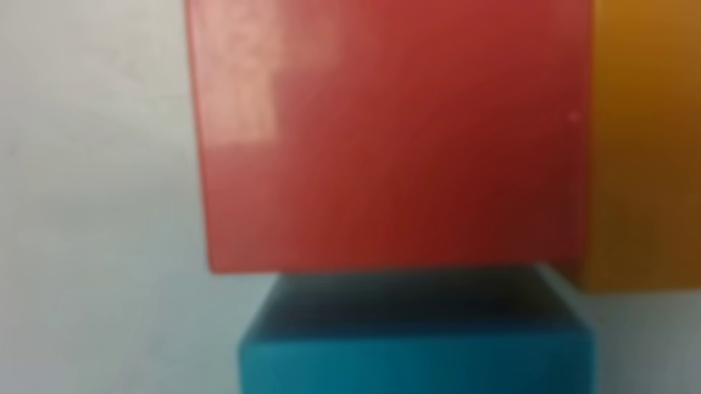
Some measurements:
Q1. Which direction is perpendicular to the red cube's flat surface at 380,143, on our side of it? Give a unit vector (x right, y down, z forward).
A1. [0.00, 0.08, -1.00]

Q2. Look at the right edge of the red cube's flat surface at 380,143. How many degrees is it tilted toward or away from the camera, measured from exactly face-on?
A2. 2 deg away from the camera

